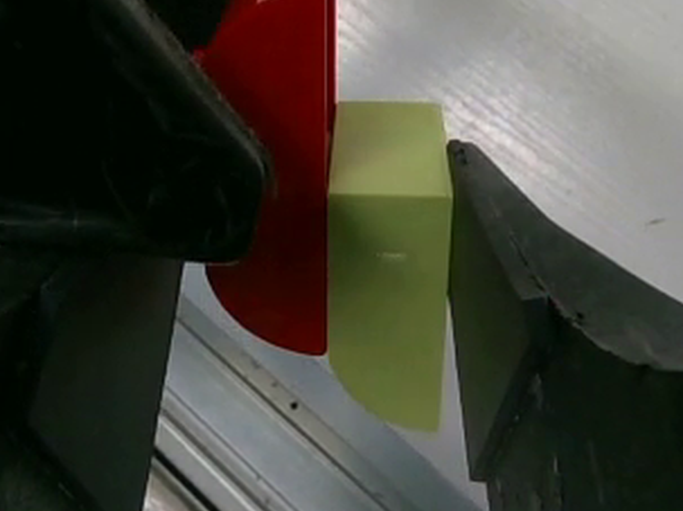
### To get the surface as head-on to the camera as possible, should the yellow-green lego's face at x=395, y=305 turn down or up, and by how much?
turn it 42° up

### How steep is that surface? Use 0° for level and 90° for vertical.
41°

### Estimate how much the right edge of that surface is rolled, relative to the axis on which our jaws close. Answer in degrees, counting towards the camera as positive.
1

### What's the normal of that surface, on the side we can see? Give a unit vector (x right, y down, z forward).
(-0.03, 0.62, -0.78)

